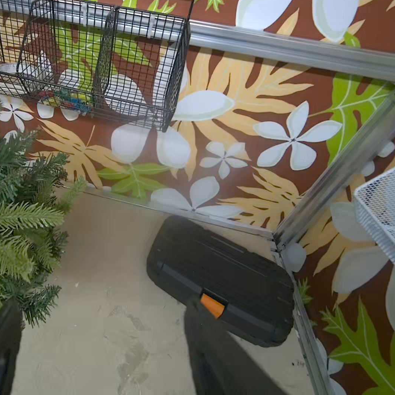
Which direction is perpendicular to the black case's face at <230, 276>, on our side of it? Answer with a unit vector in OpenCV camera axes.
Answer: x=0.33, y=-0.69, z=-0.64
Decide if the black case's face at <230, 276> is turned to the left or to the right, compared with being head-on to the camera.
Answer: Right.
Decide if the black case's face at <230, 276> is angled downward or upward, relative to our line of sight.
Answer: Up.
